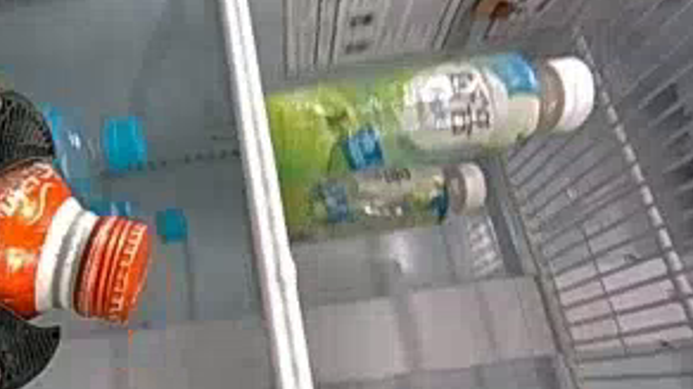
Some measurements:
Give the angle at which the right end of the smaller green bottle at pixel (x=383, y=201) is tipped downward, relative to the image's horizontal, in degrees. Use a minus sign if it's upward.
-9
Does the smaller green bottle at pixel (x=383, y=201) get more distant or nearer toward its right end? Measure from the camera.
more distant
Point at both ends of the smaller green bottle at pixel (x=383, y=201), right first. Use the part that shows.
(x=486, y=185) and (x=290, y=216)
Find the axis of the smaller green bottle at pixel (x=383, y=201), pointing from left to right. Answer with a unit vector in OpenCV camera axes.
(0.96, -0.15, 0.22)
